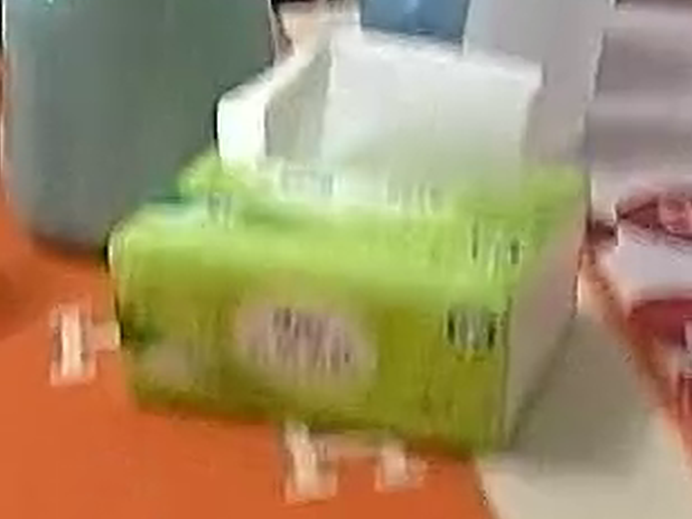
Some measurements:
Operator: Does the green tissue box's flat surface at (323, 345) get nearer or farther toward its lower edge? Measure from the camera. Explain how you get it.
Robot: Normal (right, down, forward): [-0.34, 0.45, -0.83]
Result: farther
